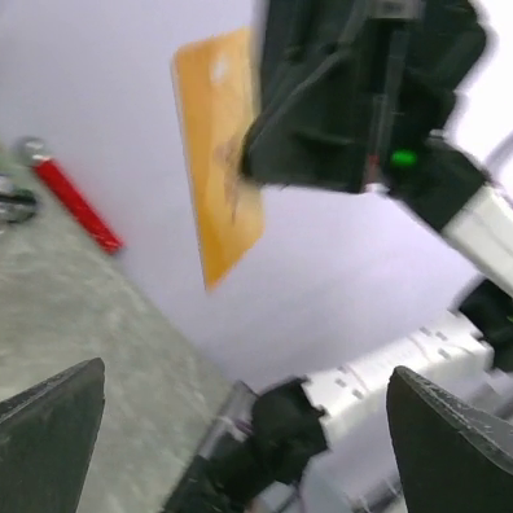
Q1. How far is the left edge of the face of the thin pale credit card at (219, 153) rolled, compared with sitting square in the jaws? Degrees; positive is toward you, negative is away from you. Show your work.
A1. Normal (right, down, forward): [0.82, 0.14, -0.55]
Line between the fingertips: [1.00, 0.01, -0.02]
Result: 57

